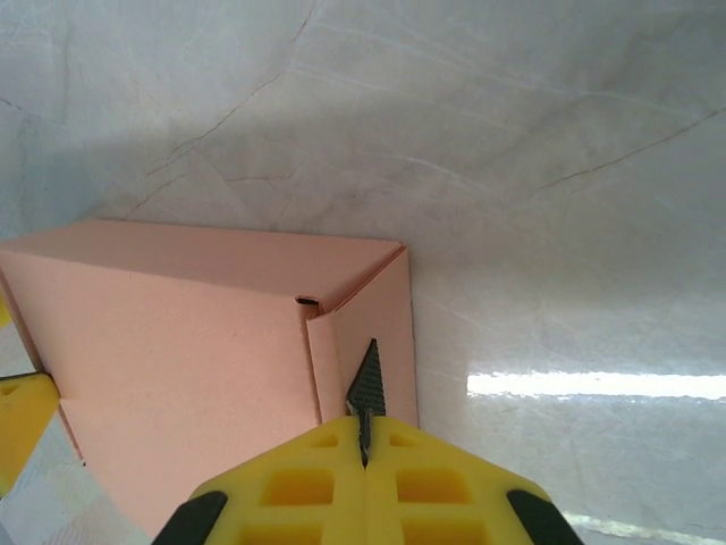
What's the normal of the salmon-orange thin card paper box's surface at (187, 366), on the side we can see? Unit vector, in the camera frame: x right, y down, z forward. [-0.48, 0.37, -0.79]
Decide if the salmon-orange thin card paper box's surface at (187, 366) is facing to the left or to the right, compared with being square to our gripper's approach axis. To the left
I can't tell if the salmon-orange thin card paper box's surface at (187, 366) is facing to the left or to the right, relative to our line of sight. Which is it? To the left
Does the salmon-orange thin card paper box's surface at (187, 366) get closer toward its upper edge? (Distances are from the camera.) Yes
